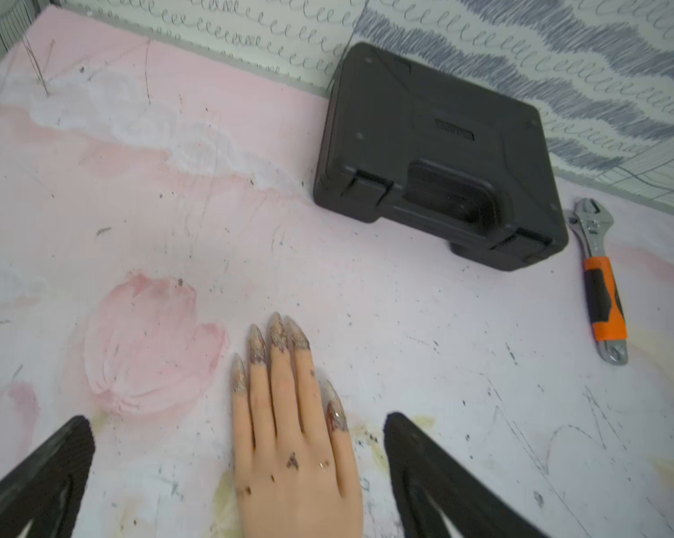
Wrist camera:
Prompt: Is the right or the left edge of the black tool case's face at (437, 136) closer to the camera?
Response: Left.

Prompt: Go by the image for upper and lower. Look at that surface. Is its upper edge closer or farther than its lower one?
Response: Farther.

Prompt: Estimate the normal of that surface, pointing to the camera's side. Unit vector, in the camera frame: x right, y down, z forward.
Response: (0.43, -0.36, -0.83)

